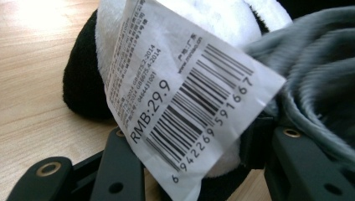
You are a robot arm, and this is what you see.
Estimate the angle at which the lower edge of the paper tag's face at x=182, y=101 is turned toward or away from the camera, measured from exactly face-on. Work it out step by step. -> Normal (right, down, forward): (-0.40, 0.11, -0.91)
Result: Away by 7°.
